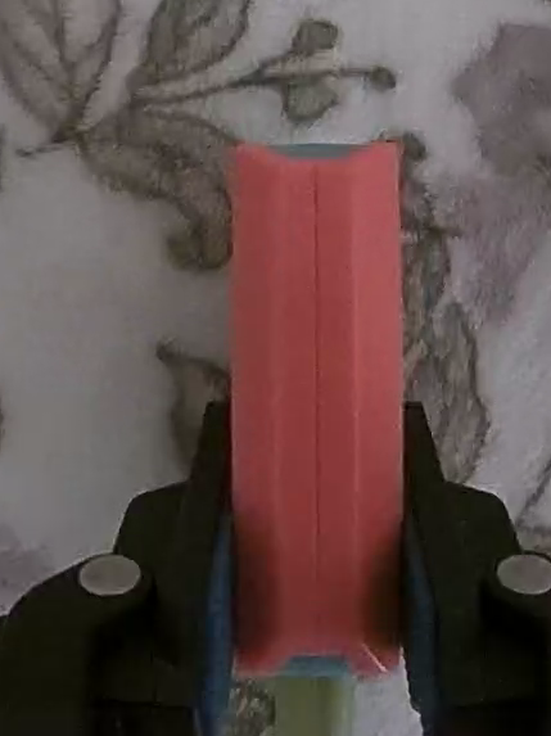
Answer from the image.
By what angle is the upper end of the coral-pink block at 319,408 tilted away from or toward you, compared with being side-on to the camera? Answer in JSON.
{"direction": "toward", "degrees": 4}
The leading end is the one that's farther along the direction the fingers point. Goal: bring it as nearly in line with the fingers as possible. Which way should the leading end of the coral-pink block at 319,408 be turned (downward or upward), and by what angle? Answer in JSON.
{"turn": "down", "degrees": 65}
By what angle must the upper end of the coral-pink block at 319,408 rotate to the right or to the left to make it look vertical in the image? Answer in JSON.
{"turn": "left", "degrees": 2}
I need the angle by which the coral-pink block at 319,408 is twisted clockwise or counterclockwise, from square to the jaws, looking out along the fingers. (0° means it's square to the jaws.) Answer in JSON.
{"direction": "CW", "degrees": 2}
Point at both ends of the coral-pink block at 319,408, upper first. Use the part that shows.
327,140 and 310,674
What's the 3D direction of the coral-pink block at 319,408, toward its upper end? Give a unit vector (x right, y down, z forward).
[0.03, -1.00, -0.02]
